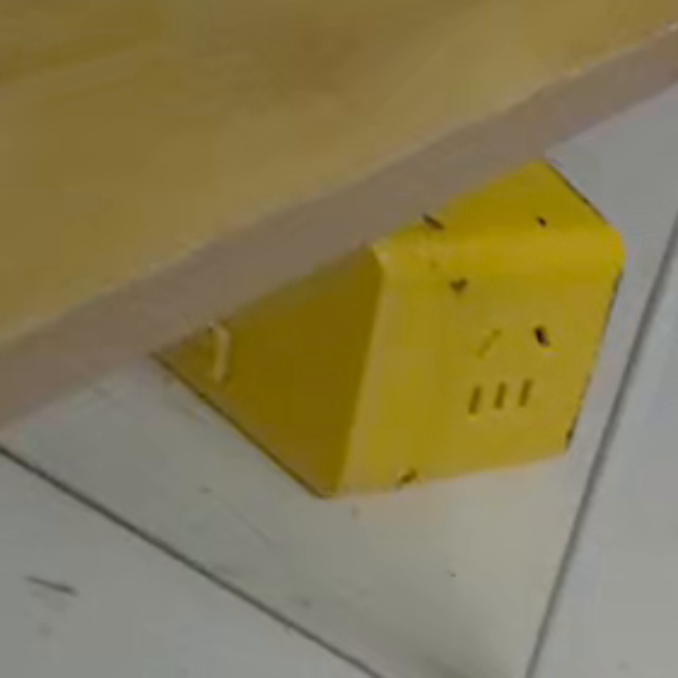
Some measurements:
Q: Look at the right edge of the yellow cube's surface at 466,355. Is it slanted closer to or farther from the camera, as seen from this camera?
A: farther
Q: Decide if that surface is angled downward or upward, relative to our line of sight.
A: down
